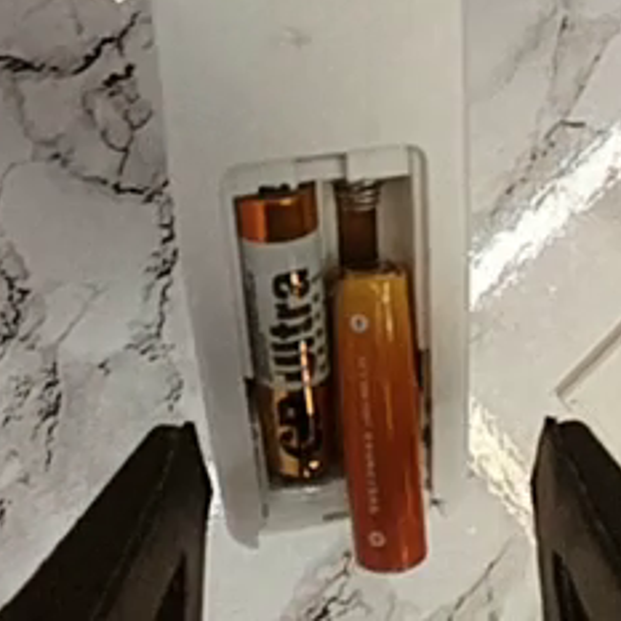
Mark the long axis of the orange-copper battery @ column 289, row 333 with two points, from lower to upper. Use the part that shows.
column 304, row 479 and column 276, row 187
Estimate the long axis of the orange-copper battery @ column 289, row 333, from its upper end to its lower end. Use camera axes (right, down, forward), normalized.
x=0.07, y=0.87, z=0.50
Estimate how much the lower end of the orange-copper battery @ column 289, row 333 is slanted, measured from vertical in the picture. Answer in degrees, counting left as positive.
-6
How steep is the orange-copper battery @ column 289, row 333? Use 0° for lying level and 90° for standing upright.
12 deg
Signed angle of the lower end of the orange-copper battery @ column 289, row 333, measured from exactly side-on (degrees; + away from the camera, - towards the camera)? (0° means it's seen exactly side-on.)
32
